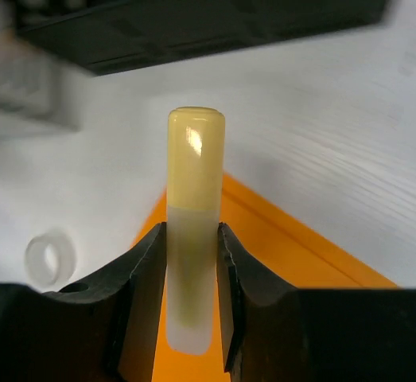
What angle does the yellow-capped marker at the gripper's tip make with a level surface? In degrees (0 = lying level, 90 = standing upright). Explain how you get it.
Ends: upper (x=197, y=107); lower (x=188, y=354)
Axis, lower to upper (right, down, forward): [0.05, -0.96, -0.26]
Up: [-0.37, 0.00, -0.93]
Result: 13 deg

